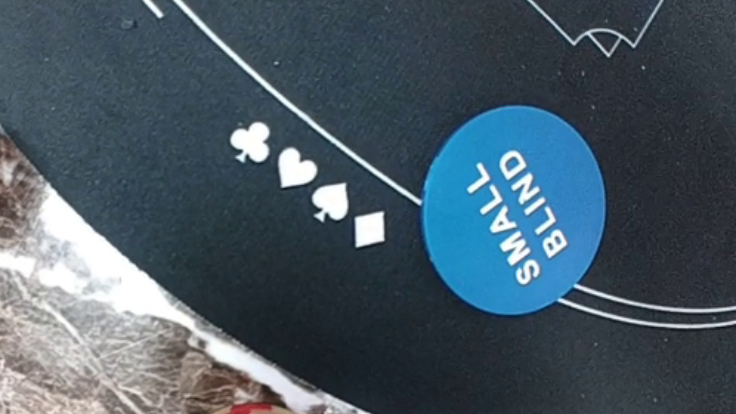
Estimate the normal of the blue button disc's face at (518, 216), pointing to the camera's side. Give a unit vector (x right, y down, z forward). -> [0.16, 0.11, -0.98]
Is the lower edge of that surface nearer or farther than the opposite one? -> farther
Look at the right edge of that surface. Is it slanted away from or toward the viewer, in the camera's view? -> away from the viewer
